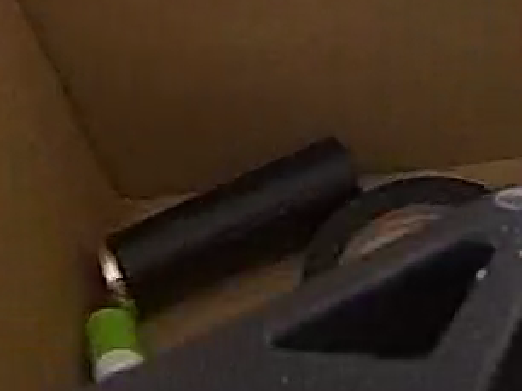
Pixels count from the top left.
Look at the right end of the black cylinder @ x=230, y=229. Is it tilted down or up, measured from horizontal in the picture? up
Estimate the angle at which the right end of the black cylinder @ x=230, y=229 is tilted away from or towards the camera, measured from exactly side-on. towards by 2 degrees
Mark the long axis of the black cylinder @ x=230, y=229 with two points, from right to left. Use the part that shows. x=356, y=160 and x=106, y=297
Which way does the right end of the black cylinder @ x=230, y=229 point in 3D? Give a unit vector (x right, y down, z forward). x=0.88, y=-0.47, z=0.00
